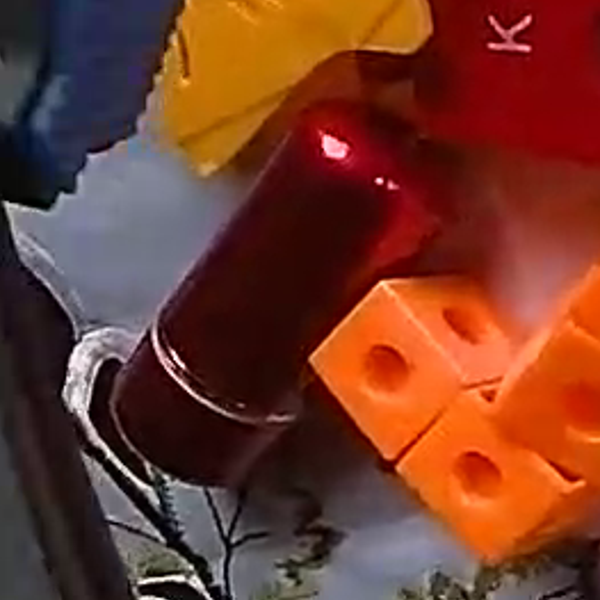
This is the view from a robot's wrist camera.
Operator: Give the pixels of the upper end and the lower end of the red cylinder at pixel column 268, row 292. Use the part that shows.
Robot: column 404, row 129 and column 128, row 447
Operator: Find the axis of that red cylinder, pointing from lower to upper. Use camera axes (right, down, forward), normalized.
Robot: (0.53, -0.67, -0.52)
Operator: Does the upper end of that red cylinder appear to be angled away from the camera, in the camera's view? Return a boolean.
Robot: False
